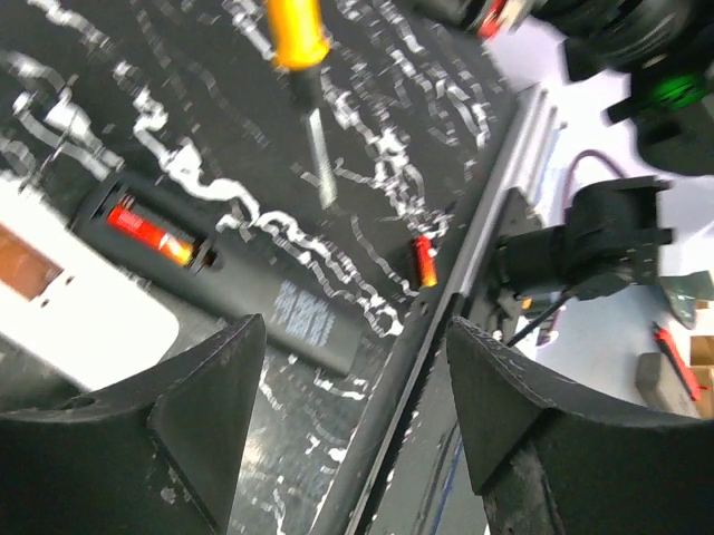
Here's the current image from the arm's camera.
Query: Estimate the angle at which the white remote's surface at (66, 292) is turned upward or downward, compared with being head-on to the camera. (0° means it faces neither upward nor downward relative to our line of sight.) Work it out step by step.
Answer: Normal (right, down, forward): [0.63, -0.18, -0.76]
Result: Upward by 8°.
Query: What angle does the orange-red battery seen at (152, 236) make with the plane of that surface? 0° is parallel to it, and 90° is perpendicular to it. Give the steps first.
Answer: Ends: right (191, 258); left (111, 211)
Axis, left to right (right, down, forward): [0.73, 0.51, 0.45]
Other normal: [0.63, -0.18, -0.76]
Result: 2°.
